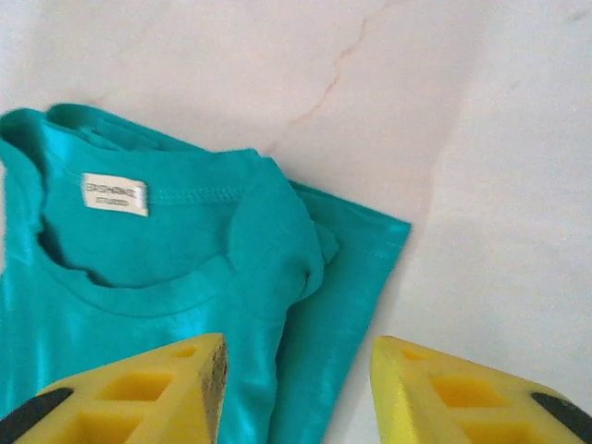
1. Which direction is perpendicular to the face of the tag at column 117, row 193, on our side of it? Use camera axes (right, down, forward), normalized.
[-0.38, 0.20, -0.90]
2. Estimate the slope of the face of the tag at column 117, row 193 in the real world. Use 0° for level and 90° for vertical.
16 degrees
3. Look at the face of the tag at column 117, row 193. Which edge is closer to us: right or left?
right
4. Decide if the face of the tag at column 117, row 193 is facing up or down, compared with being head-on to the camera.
down
